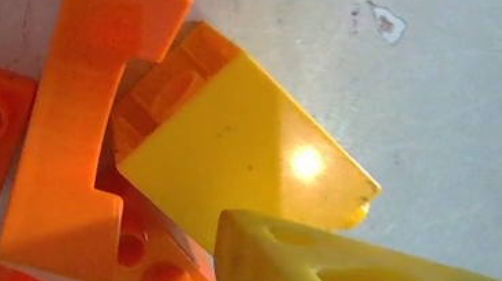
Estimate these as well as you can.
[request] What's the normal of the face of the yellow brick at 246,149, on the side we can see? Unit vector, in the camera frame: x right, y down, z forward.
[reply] x=0.28, y=0.37, z=-0.88
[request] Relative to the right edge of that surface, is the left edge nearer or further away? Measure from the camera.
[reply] Nearer.
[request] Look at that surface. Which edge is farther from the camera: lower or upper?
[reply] Lower.
